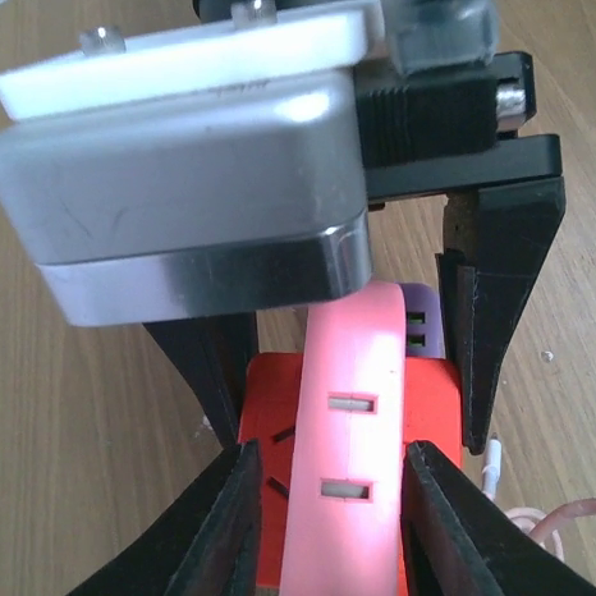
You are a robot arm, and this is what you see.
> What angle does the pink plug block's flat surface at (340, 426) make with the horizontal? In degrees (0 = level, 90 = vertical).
9°
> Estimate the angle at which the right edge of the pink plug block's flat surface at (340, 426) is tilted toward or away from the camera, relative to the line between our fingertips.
2° toward
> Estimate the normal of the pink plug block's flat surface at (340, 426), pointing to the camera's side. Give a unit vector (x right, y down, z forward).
[-0.09, -0.34, -0.93]
